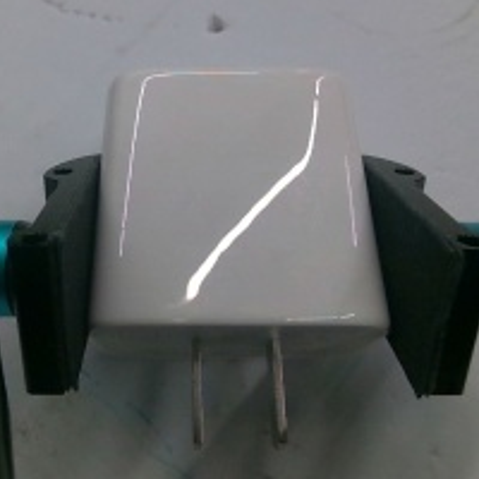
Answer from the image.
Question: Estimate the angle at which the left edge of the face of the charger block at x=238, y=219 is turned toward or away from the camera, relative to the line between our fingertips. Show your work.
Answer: Normal (right, down, forward): (0.09, -0.35, -0.93)
Line between the fingertips: (0.99, 0.00, 0.11)
Result: 1 degree away

